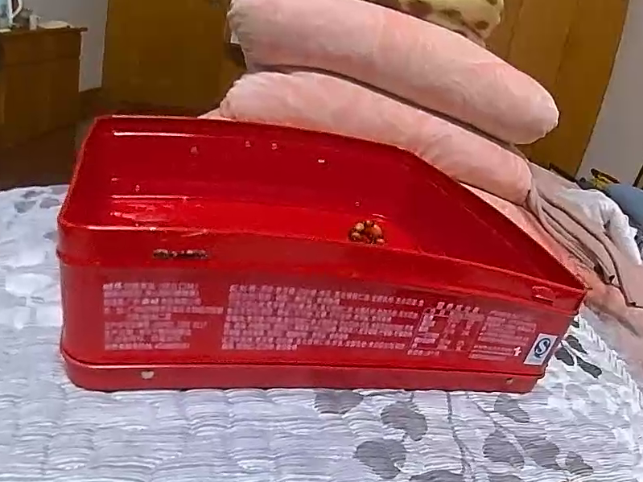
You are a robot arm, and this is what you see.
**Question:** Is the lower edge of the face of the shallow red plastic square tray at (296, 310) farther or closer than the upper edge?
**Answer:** Farther.

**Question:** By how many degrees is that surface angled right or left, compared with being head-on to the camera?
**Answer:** 18° right.

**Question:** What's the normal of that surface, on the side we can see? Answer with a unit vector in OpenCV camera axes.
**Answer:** [0.31, 0.42, -0.85]

